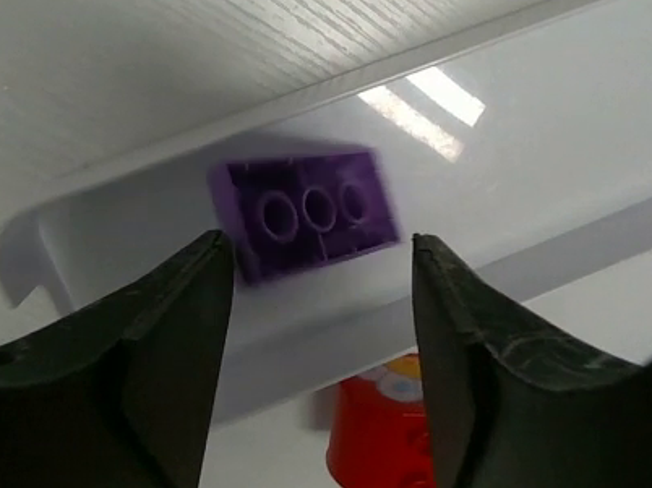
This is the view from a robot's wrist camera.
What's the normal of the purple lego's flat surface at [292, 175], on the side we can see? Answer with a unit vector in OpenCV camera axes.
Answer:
x=0.32, y=0.12, z=-0.94
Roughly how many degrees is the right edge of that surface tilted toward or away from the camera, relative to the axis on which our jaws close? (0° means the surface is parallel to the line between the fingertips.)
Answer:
21° away
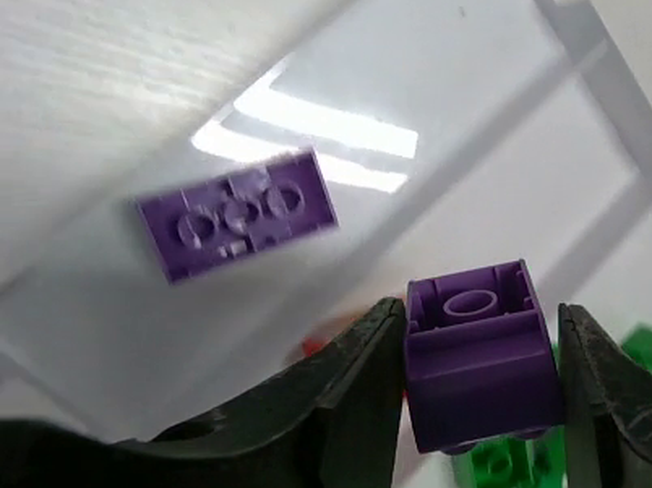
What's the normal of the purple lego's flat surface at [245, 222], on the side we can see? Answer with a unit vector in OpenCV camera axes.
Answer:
x=0.25, y=0.06, z=-0.97
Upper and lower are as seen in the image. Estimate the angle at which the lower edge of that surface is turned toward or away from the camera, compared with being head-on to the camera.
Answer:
2° away
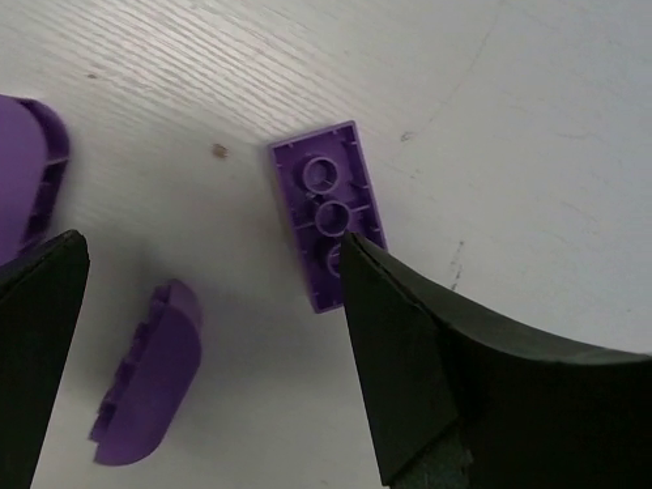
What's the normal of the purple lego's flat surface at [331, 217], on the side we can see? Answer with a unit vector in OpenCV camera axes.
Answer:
x=0.23, y=0.20, z=-0.95
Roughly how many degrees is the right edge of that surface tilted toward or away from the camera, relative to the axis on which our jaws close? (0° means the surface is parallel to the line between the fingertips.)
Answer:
3° away
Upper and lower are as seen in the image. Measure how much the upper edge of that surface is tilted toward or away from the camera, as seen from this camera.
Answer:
9° toward
